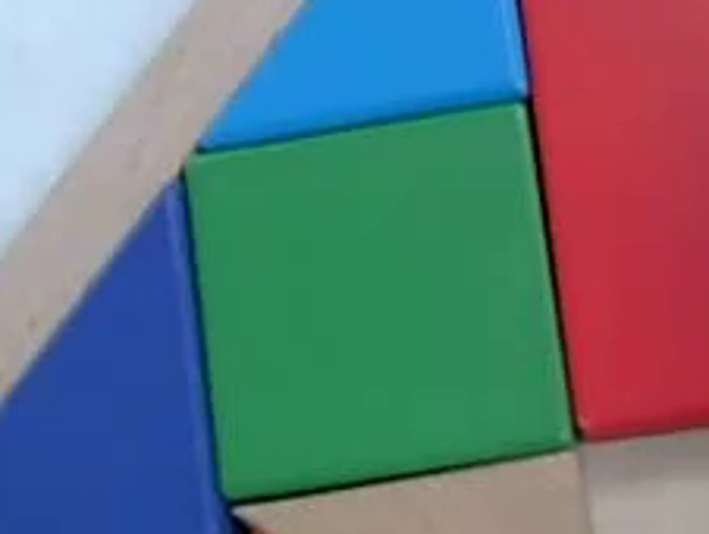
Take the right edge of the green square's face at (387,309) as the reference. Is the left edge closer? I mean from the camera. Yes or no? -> no
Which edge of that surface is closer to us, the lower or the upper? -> the lower edge
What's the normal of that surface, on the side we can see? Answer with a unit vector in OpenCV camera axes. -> (-0.21, -0.19, -0.96)
